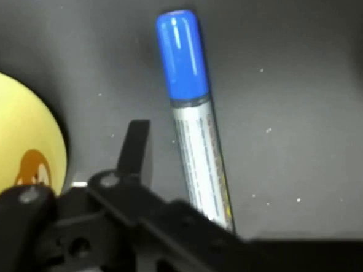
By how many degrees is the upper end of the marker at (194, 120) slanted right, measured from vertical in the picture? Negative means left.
-11
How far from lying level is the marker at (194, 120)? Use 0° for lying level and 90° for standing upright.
0°.
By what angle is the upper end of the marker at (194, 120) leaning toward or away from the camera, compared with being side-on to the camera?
Toward by 22°.
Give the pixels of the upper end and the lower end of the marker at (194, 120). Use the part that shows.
(173, 11) and (217, 234)
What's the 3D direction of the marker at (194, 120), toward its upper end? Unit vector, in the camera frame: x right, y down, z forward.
x=-0.19, y=-0.91, z=-0.38
